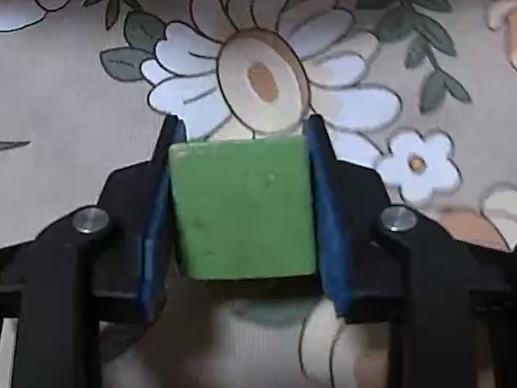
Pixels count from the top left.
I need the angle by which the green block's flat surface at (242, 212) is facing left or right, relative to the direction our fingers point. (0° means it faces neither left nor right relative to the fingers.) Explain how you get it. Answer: Normal (right, down, forward): x=-0.03, y=0.12, z=-0.99
Fingers: x=-0.03, y=-0.59, z=0.81
Result: 5 deg left
